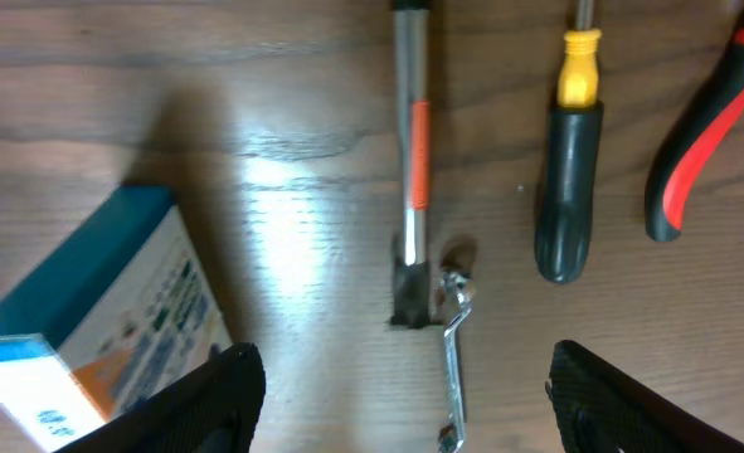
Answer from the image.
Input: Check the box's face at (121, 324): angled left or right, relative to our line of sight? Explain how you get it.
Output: Normal (right, down, forward): (0.99, -0.09, -0.06)
Result: Right
